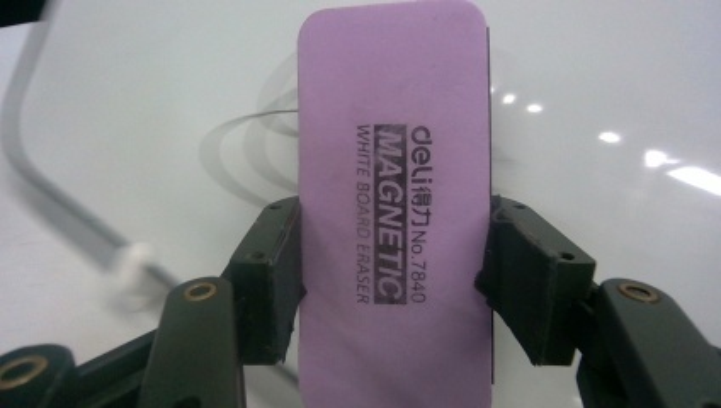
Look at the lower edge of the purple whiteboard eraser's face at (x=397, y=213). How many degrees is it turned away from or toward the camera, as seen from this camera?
7° away.
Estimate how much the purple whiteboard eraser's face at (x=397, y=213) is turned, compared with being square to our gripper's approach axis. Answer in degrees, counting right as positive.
-6
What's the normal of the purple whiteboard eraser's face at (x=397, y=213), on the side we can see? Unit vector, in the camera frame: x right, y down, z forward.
[-0.10, 0.10, -0.99]
